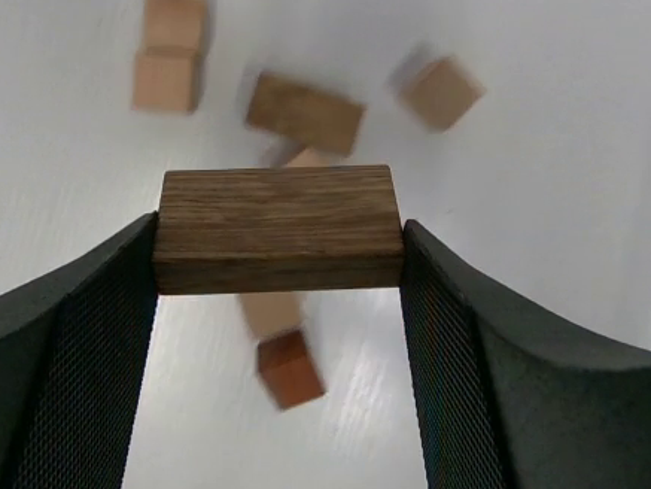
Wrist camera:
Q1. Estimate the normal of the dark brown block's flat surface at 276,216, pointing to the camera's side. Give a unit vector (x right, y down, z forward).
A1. x=0.04, y=-0.60, z=-0.80

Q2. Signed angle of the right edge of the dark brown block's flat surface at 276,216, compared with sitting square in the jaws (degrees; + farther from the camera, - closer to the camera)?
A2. 0

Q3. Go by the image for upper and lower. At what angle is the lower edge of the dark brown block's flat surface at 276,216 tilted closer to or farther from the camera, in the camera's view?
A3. closer by 40 deg

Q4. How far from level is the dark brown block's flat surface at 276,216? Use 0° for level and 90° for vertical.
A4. 47 deg

